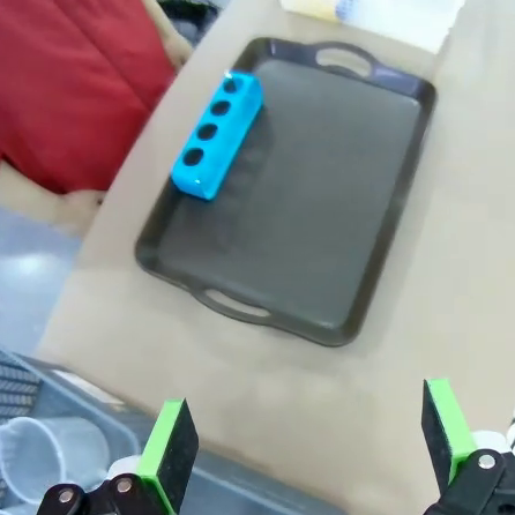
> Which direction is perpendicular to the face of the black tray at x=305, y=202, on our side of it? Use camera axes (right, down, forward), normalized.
(-0.14, -0.29, -0.95)
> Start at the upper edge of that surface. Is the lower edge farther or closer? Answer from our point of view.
Closer.
